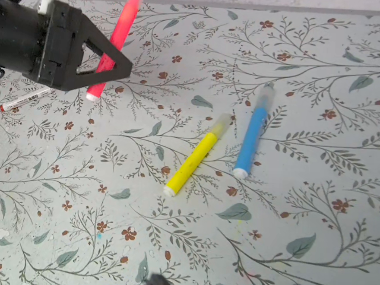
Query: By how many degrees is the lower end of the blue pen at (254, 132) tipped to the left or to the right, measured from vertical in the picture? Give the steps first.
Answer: Ends: lower (239, 178); upper (269, 83)
Result: 18 deg left.
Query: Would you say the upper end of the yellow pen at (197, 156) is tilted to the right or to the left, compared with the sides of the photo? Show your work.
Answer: Ends: upper (230, 114); lower (166, 195)
Result: Right.
